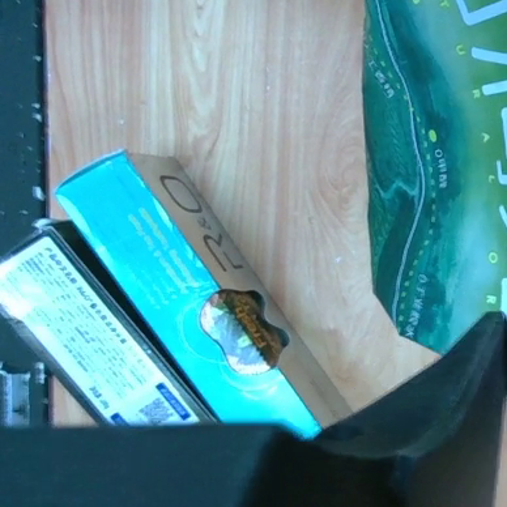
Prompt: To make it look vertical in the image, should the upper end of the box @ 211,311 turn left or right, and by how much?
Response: turn it right by 38 degrees

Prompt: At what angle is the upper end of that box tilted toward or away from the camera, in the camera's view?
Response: away by 5 degrees

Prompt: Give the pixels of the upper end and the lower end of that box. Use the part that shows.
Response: 95,162 and 314,442

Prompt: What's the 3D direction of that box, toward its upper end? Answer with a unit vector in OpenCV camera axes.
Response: (-0.55, -0.82, 0.13)

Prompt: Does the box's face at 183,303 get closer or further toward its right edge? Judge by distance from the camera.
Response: closer

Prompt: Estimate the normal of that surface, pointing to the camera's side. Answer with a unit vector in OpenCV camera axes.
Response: (-0.35, 0.06, -0.94)

